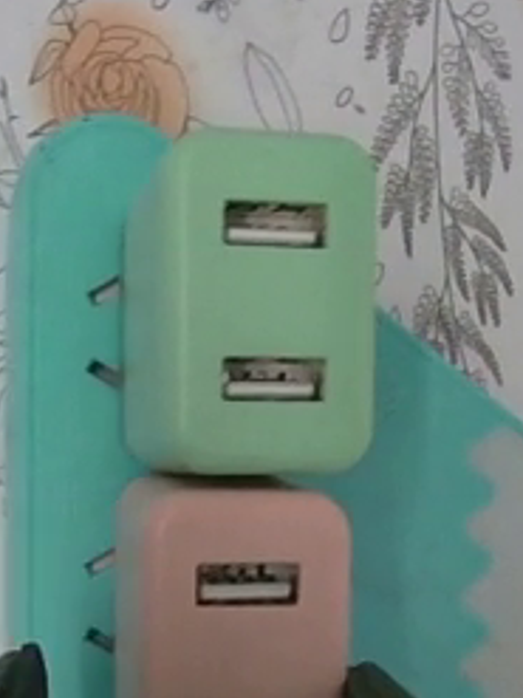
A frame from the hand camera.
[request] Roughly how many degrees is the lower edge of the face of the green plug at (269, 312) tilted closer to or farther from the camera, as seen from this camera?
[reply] 6 degrees closer to the camera
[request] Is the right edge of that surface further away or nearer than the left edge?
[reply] further away
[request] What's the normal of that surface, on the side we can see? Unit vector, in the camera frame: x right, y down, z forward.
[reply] (0.27, -0.07, -0.96)
